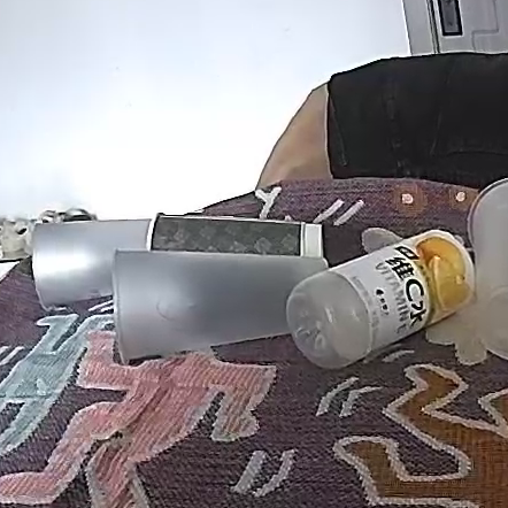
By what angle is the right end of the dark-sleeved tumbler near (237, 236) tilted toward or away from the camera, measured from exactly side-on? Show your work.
Ends: right (324, 243); left (149, 231)
Axis, left to right (right, down, forward): x=0.99, y=0.07, z=-0.08
Result: 6 deg toward.
